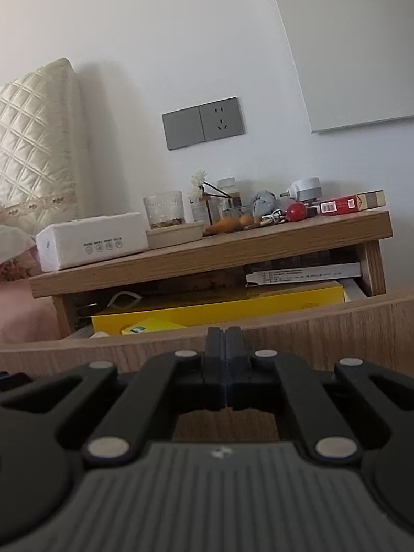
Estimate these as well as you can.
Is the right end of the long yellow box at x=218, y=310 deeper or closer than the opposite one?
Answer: closer
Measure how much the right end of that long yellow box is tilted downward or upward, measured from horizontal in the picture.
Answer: 6 deg up
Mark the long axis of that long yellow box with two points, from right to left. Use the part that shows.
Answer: x=344, y=294 and x=92, y=321
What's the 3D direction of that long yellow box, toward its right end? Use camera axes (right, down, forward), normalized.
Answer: (0.98, -0.12, -0.15)
